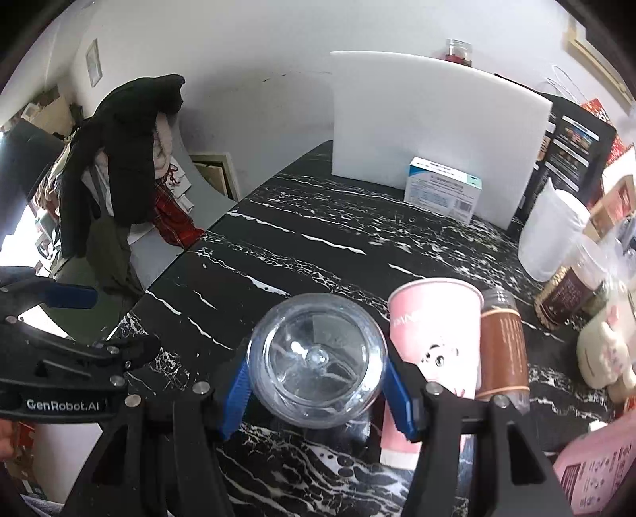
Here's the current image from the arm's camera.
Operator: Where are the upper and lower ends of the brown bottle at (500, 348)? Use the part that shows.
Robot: (497, 286) and (496, 410)
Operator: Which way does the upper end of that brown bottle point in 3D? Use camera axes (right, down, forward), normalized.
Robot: [0.37, -0.68, 0.63]
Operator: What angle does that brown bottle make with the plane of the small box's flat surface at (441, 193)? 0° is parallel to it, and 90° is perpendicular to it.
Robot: 82 deg.
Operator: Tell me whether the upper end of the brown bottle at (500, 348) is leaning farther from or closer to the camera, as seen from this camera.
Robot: Farther.
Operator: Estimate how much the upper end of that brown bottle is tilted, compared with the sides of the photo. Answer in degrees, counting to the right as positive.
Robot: 0
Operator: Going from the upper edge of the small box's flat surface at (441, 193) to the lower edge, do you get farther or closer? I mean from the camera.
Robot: Farther.
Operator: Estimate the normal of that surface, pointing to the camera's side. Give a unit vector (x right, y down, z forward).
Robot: [-0.50, 0.63, -0.59]
